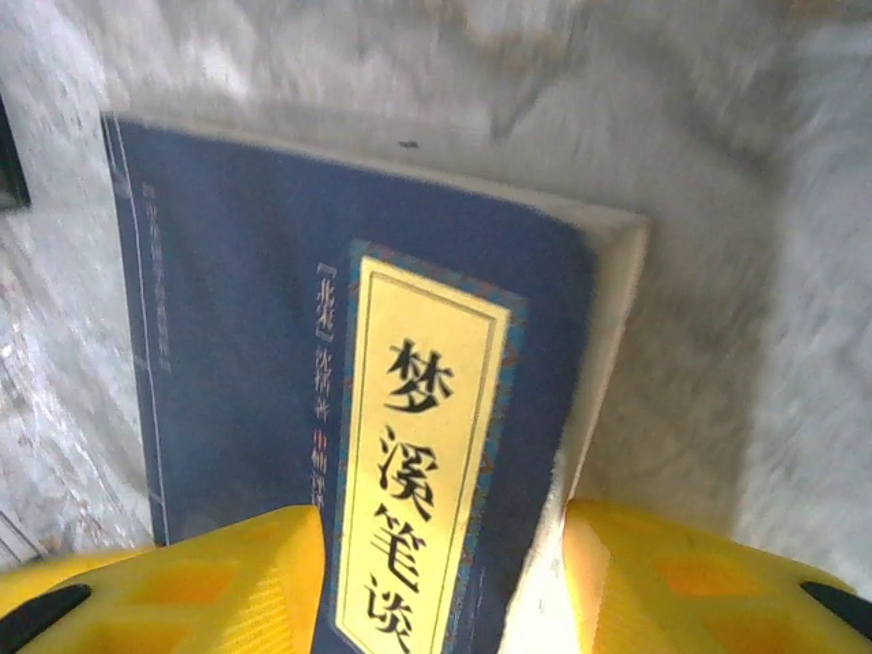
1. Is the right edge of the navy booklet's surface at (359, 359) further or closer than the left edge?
Closer
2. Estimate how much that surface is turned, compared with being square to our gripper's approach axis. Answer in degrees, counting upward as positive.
9
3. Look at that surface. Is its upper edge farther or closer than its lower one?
Closer
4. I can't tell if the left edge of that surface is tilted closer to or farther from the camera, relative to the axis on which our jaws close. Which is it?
Farther
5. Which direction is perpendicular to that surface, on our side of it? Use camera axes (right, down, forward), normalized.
[-0.60, 0.23, -0.77]
